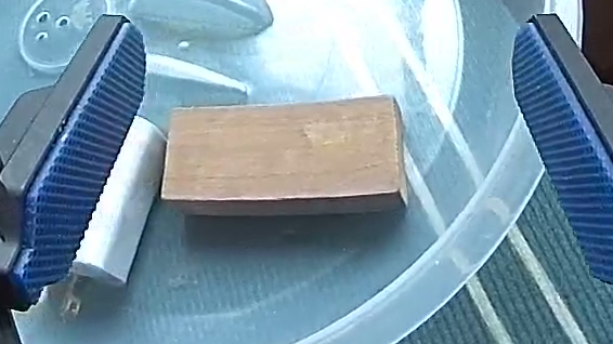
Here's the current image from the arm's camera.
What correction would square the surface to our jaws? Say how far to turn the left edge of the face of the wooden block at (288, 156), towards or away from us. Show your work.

Normal (right, down, forward): (-0.22, -0.36, -0.91)
Line between the fingertips: (1.00, 0.01, -0.04)
Result: Turn it towards us by 11°.

